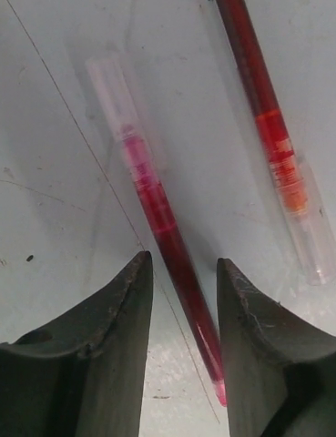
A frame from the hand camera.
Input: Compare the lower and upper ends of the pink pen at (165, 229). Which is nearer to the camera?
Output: upper
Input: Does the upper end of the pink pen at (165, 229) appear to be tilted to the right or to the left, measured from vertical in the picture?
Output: left
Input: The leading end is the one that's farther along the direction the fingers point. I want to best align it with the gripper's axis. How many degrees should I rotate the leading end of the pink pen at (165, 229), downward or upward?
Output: turn it 48 degrees down
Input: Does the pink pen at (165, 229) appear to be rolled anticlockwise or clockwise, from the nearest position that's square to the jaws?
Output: anticlockwise
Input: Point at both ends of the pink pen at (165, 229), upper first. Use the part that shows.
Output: (100, 56) and (231, 403)
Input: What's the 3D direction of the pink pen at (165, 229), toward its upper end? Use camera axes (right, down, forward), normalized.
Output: x=-0.35, y=-0.93, z=-0.12
